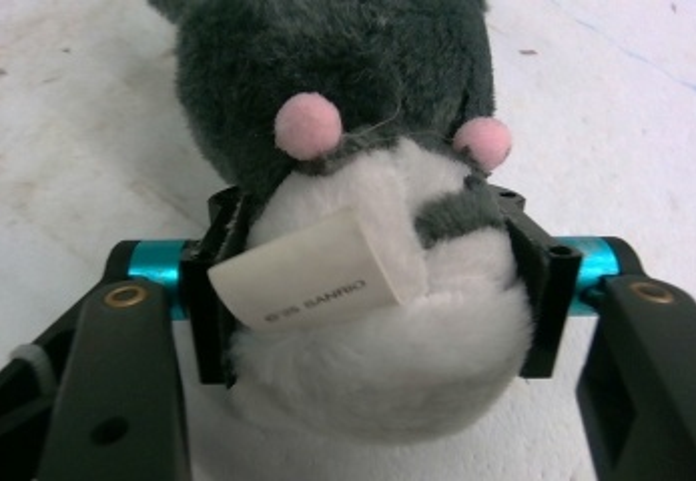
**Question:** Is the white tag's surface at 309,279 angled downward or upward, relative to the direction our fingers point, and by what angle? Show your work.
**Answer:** Normal (right, down, forward): [-0.06, 0.41, -0.91]
Fingers: [-0.05, -0.31, 0.95]
Result: down by 6°

